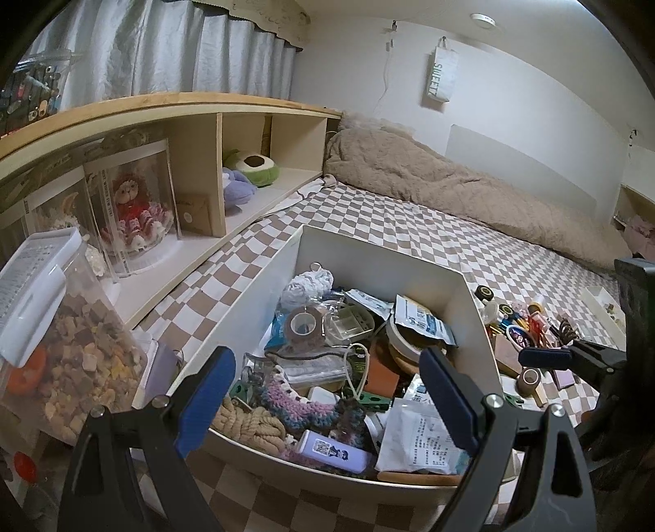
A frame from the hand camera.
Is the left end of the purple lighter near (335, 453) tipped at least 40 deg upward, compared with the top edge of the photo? nope
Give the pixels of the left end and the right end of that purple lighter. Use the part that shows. (300, 439) and (371, 465)
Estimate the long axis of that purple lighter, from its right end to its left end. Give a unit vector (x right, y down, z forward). (-0.86, -0.52, -0.04)
